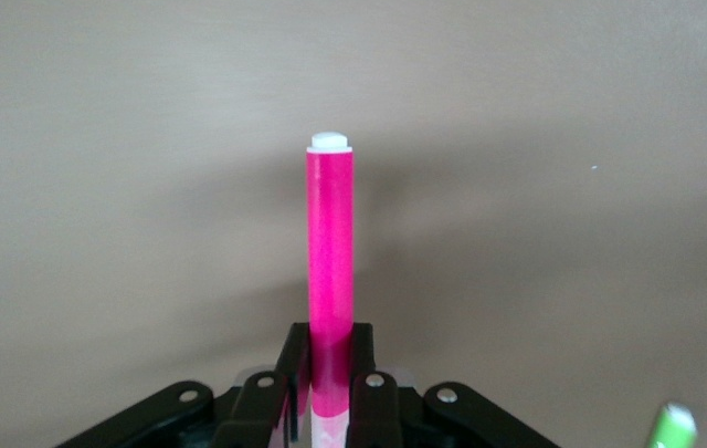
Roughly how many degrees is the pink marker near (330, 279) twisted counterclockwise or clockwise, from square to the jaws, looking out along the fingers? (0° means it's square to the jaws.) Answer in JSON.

{"direction": "clockwise", "degrees": 2}

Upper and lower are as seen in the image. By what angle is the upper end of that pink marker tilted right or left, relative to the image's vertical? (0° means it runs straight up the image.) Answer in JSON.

{"direction": "none", "degrees": 0}

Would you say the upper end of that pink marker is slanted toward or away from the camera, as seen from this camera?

Toward

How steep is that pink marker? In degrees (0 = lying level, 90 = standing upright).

1 degree

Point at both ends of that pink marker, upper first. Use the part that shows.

(331, 133) and (330, 447)

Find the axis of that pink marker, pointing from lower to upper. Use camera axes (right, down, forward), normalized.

x=0.01, y=-0.97, z=-0.25

